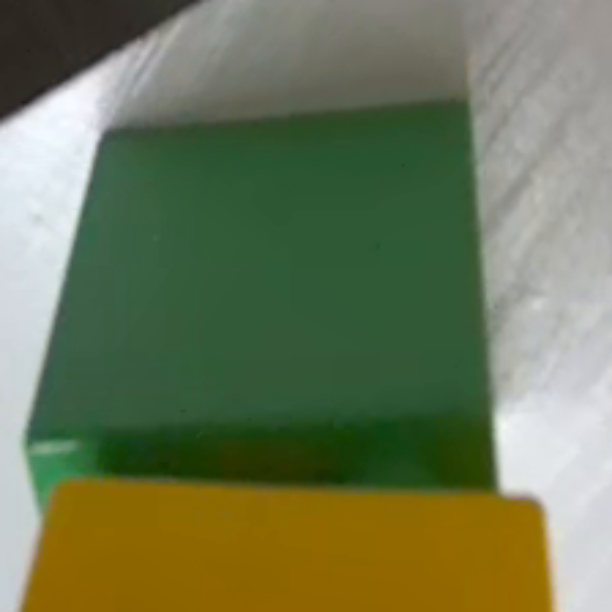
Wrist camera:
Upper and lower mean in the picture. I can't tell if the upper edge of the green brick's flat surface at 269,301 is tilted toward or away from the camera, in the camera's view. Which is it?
away
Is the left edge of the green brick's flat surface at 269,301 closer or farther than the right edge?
farther
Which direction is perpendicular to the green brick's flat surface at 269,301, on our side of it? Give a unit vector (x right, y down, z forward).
x=-0.09, y=-0.77, z=-0.63
